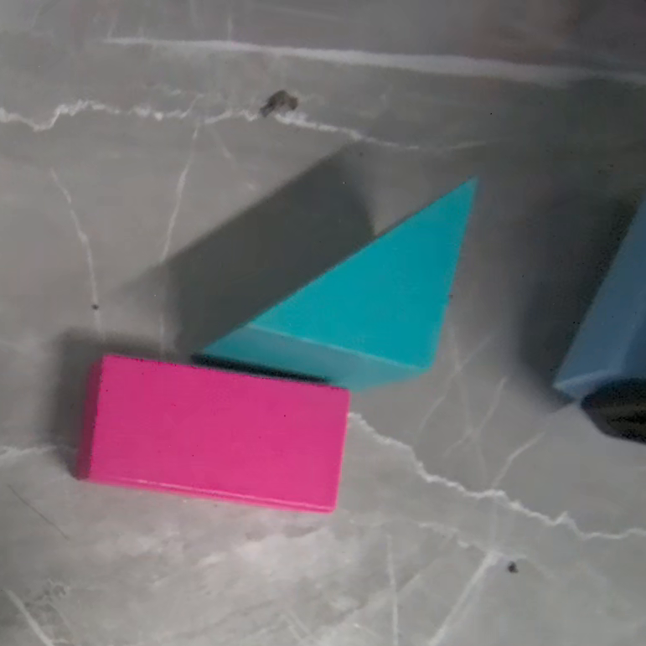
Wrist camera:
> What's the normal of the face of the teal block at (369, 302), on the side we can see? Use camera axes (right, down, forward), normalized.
(0.52, -0.25, -0.82)
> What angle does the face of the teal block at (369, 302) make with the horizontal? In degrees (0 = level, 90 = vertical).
1 degree
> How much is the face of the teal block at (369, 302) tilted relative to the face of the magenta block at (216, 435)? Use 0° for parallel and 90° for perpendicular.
2 degrees
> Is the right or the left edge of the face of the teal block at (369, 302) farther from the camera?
Right
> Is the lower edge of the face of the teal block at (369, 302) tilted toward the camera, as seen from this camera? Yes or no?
Yes
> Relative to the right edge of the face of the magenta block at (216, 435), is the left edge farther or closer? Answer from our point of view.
Closer
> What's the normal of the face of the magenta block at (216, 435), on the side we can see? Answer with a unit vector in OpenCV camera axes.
(0.51, -0.23, -0.83)
